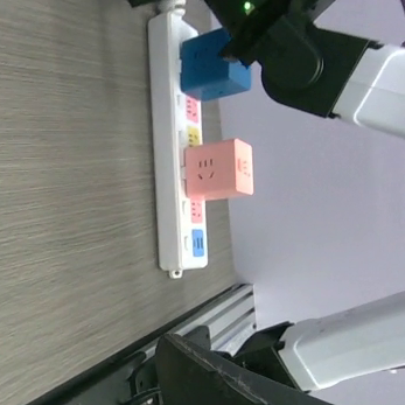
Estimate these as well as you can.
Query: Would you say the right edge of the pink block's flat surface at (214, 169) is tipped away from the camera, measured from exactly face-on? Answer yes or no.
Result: No
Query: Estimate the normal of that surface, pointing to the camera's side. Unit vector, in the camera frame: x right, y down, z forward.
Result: [-0.31, -0.06, -0.95]
